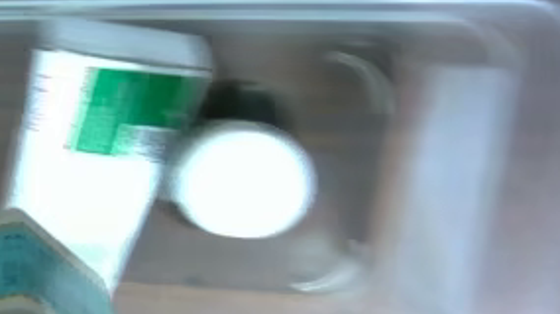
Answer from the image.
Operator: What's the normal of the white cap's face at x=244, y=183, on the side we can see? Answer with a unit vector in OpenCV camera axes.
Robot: [0.08, 0.09, -0.99]
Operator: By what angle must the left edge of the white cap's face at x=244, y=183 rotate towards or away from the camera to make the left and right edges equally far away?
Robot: turn it 2 degrees away from the camera
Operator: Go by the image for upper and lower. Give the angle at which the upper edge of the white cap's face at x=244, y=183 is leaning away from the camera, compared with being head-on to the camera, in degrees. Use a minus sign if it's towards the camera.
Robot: -7
